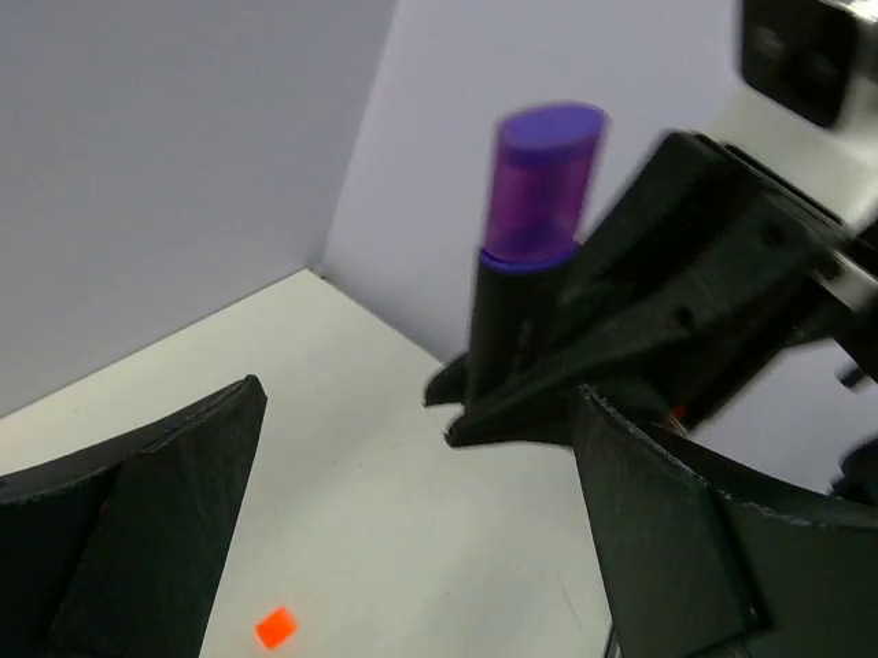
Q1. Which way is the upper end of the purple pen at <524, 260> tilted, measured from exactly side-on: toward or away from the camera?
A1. Toward the camera.

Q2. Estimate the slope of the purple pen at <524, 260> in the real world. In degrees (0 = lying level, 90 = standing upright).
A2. 69°.

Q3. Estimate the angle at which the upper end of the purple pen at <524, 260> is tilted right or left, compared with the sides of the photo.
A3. Right by 13°.

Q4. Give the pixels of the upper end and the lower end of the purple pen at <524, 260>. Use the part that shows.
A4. <561, 100> and <489, 407>

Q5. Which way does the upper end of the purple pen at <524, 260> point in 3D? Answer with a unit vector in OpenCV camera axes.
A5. x=0.05, y=-0.65, z=-0.76

